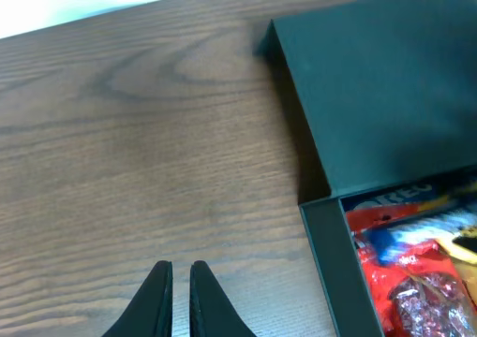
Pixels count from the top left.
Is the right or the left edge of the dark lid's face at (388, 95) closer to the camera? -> left
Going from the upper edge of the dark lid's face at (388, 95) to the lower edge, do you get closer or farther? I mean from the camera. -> closer
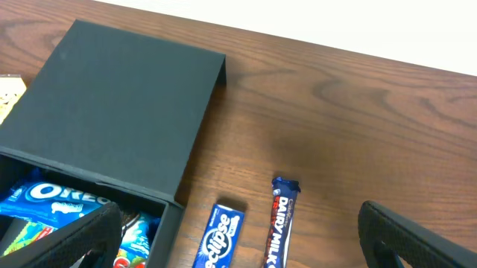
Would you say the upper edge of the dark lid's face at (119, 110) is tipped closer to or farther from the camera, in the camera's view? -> farther
